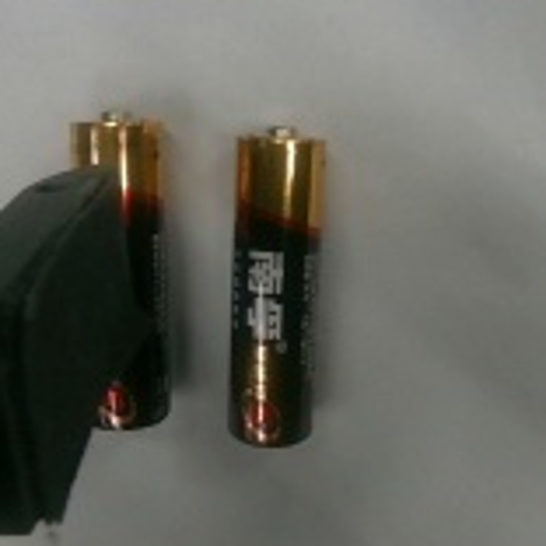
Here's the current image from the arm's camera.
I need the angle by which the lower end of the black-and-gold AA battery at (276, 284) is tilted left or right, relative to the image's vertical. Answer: 4 degrees left
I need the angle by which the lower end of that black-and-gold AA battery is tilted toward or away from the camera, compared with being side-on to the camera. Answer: 15 degrees away
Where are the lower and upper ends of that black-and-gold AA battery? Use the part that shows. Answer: (263, 446) and (287, 127)
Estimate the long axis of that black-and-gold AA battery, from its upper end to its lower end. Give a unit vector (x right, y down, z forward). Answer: (-0.07, 0.97, 0.24)
